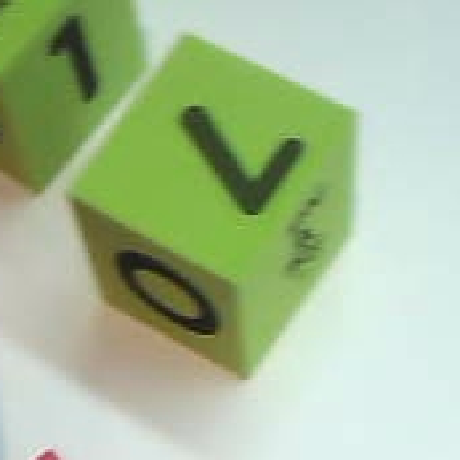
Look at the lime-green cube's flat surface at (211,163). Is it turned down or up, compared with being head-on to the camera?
Up
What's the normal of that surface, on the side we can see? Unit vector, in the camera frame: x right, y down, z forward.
x=-0.08, y=-0.52, z=-0.85
